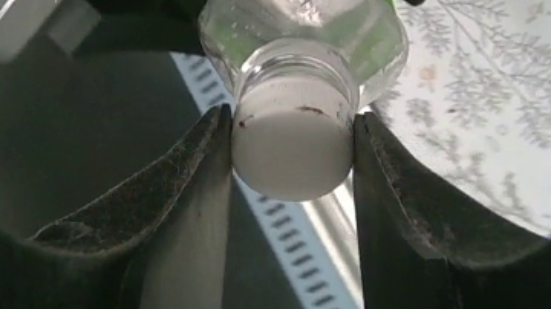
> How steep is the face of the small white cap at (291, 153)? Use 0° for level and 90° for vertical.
35 degrees.
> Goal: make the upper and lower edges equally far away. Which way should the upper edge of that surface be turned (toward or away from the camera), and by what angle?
Turn it away from the camera by 36 degrees.
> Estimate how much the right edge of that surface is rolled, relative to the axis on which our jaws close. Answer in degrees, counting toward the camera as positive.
-1
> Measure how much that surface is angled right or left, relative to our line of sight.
0 degrees.
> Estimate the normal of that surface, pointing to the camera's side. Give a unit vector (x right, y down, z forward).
x=-0.02, y=0.58, z=-0.81
